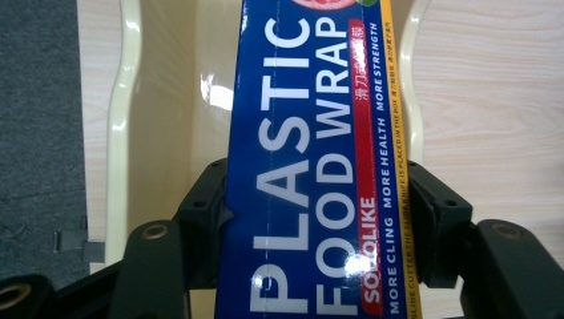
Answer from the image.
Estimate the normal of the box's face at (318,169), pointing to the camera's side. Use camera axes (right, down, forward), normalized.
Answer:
x=0.00, y=-0.30, z=-0.96
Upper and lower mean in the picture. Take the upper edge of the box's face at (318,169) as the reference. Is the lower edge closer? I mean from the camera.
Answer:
Yep
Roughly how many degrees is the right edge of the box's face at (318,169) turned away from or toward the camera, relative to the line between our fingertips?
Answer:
0°
